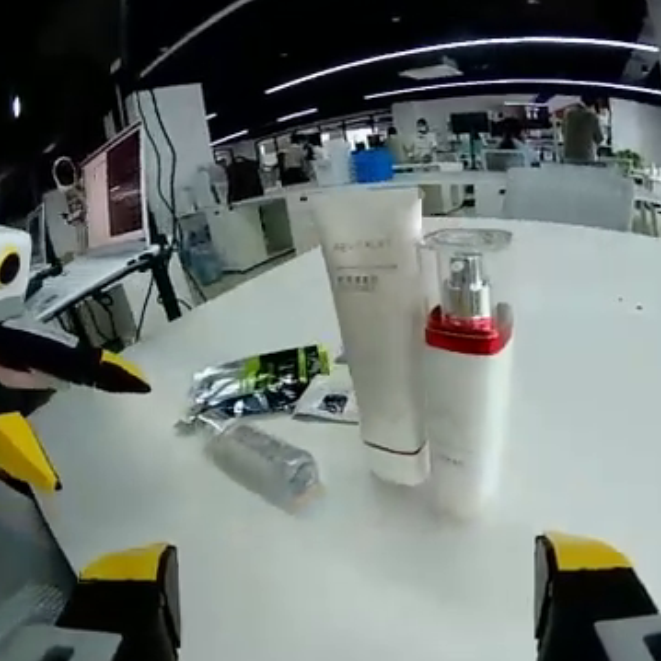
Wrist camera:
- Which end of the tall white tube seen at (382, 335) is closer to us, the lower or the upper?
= The upper end
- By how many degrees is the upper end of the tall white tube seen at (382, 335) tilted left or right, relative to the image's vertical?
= Left by 6°
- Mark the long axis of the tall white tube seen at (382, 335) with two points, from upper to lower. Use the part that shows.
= (363, 185) and (398, 486)
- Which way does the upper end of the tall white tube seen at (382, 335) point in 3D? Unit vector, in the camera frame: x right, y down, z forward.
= (-0.16, -0.92, -0.35)
